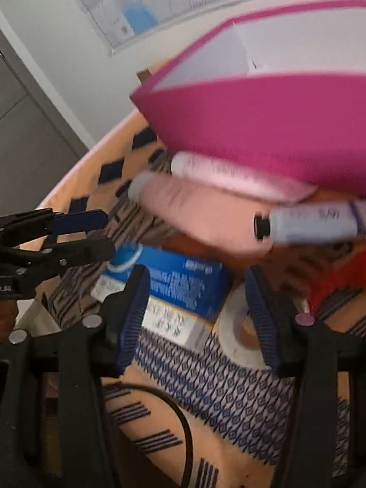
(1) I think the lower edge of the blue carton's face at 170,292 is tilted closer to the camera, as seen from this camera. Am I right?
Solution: Yes.
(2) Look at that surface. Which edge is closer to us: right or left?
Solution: The right edge.
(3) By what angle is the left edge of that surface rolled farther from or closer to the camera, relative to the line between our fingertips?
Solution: 26 degrees farther from the camera.
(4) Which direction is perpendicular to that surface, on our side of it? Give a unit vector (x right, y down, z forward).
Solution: (-0.46, -0.52, -0.72)
